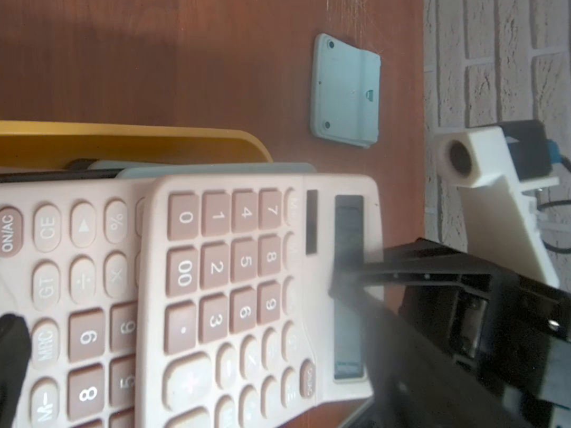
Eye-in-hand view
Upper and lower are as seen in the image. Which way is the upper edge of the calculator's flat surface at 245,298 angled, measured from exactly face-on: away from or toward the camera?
Toward

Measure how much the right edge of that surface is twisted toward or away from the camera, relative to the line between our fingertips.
Away by 38°

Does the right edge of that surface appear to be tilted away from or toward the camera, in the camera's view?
Away

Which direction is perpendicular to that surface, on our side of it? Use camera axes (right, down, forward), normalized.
x=0.78, y=0.12, z=-0.62

